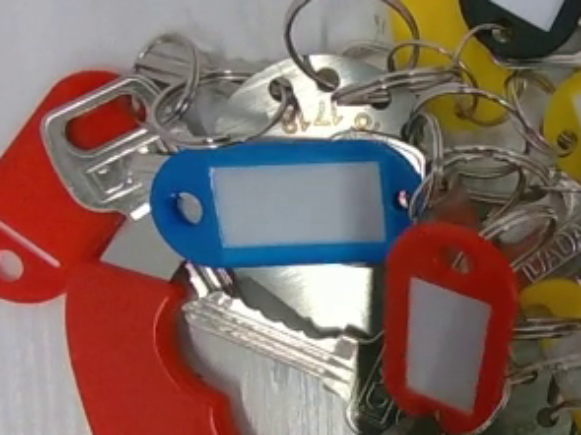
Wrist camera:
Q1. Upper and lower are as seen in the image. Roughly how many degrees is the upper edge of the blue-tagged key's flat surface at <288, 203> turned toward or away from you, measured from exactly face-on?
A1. Toward by 5 degrees.

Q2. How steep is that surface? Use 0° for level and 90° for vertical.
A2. 3 degrees.

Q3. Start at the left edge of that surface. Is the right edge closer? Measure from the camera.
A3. Yep.

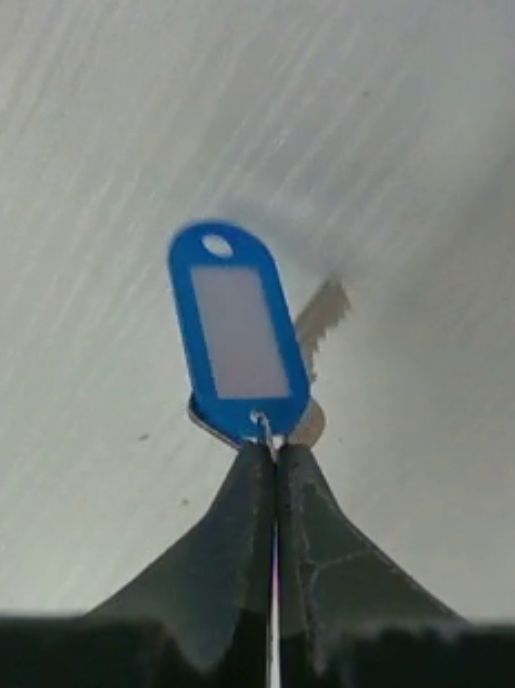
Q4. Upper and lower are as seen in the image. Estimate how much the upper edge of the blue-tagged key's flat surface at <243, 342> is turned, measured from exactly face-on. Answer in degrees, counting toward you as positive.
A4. -39

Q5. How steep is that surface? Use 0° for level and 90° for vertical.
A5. 66 degrees.

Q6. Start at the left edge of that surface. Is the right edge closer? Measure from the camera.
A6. Nope.

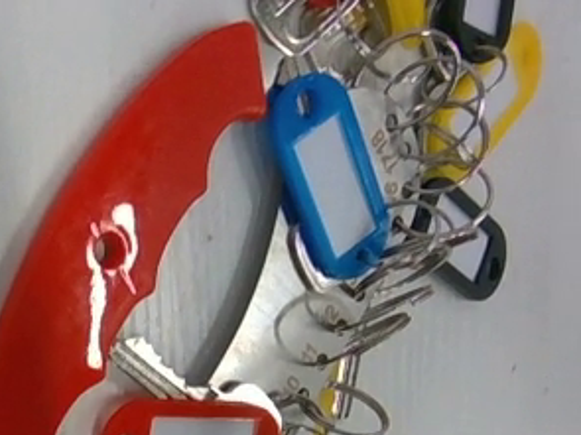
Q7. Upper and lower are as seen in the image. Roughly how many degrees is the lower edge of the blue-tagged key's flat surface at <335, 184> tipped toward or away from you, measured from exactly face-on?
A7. Toward by 2 degrees.

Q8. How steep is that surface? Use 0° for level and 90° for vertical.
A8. 2 degrees.

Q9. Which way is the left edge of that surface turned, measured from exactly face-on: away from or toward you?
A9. Toward.

